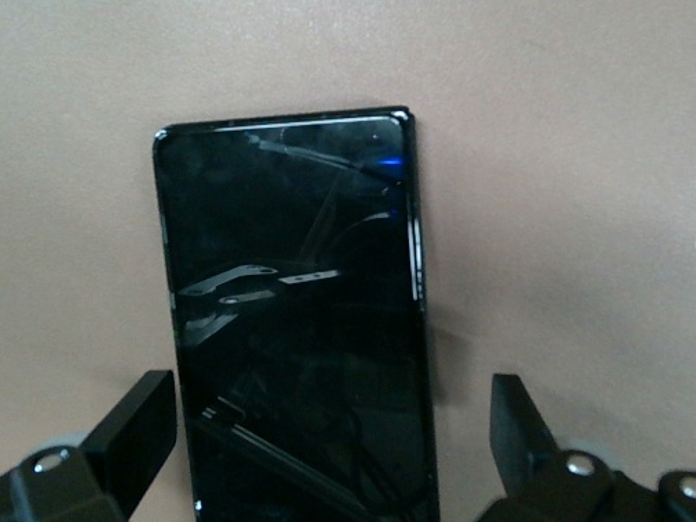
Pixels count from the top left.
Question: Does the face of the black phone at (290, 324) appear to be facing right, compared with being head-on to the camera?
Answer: No.

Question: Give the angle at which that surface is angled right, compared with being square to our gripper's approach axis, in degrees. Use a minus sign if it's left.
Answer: -3

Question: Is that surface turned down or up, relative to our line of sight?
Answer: Down.

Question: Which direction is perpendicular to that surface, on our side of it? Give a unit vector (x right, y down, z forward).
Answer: [-0.10, 0.22, -0.97]

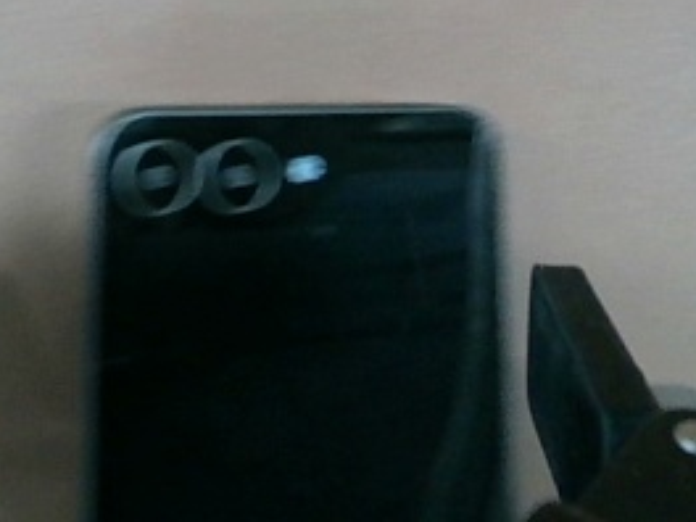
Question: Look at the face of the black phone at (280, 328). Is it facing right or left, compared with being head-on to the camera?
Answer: Right.

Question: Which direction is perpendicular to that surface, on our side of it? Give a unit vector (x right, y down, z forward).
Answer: [0.27, 0.19, -0.94]

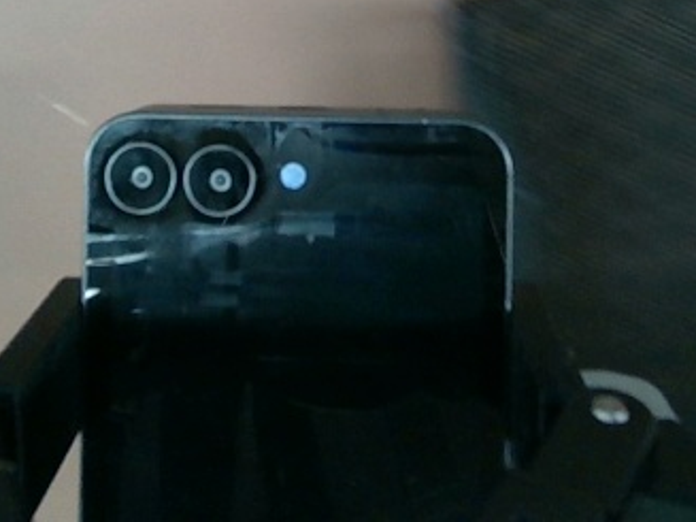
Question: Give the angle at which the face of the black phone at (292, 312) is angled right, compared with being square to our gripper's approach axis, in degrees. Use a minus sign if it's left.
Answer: -1

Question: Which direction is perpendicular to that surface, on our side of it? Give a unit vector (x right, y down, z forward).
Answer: [-0.03, 0.23, -0.97]

